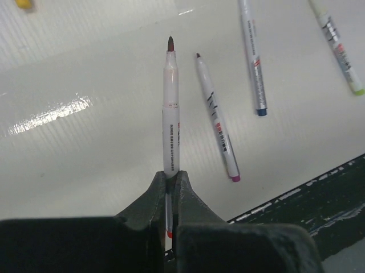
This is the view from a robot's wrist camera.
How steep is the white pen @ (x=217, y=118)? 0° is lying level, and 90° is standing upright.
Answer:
1 degree
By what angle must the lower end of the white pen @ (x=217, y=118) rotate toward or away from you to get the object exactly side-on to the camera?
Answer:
Turn it 12 degrees toward me
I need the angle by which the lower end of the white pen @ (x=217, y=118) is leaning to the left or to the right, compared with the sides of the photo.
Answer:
17 degrees right
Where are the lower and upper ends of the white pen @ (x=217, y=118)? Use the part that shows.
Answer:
(x=236, y=182) and (x=197, y=53)
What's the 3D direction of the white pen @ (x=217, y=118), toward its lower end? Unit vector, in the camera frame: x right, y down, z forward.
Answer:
x=0.32, y=0.92, z=0.21
